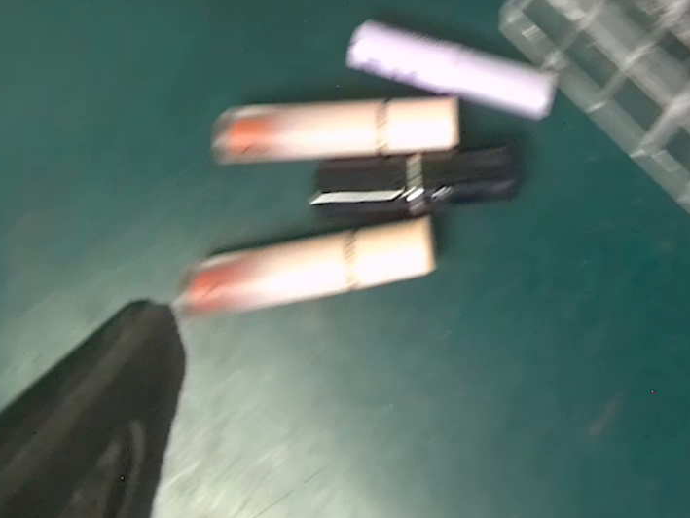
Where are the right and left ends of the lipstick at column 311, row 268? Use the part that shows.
column 434, row 244 and column 175, row 295
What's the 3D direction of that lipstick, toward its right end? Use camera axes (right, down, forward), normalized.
[0.96, -0.13, -0.24]
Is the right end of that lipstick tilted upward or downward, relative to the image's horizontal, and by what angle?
Up by 11°.
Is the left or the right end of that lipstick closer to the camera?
Right.
